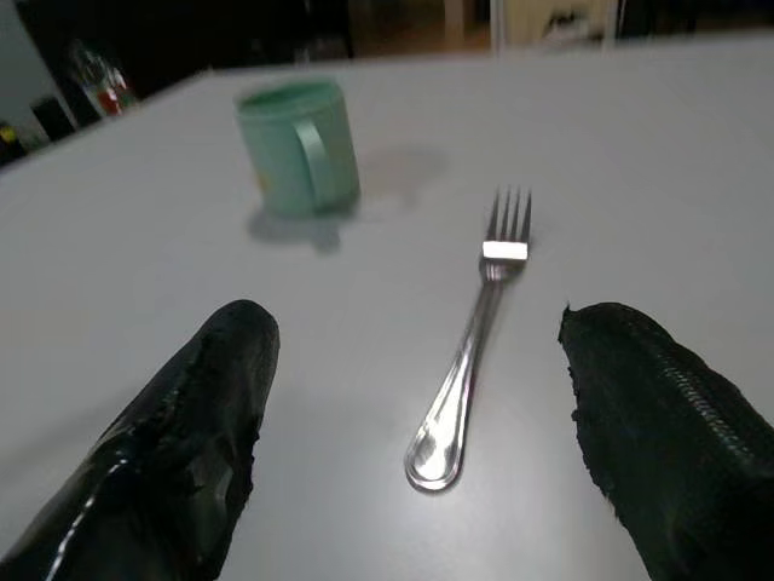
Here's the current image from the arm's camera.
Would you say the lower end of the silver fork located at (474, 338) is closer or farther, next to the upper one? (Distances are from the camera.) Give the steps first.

Ends: lower (422, 490); upper (524, 190)
Axis, upper to lower (right, down, forward): [-0.36, 0.64, -0.68]
Result: Closer.

